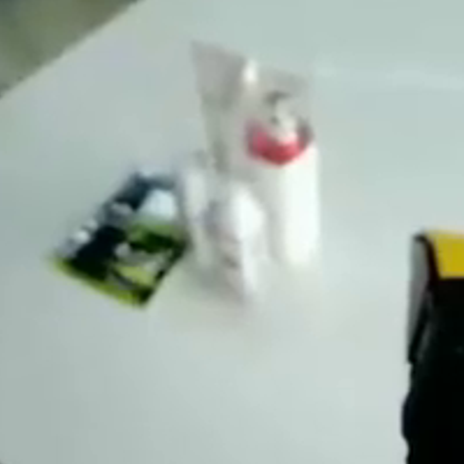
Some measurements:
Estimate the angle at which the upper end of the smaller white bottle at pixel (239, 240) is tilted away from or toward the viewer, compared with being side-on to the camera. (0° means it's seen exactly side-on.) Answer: 41° toward
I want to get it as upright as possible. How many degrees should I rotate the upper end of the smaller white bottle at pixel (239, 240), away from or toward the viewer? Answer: turn it 8° toward the viewer
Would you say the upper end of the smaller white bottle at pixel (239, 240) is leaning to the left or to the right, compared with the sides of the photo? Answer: left
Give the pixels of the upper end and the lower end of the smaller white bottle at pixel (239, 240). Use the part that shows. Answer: (230, 182) and (247, 298)
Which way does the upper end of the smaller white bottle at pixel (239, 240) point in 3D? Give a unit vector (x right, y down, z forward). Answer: x=-0.13, y=-0.77, z=-0.63
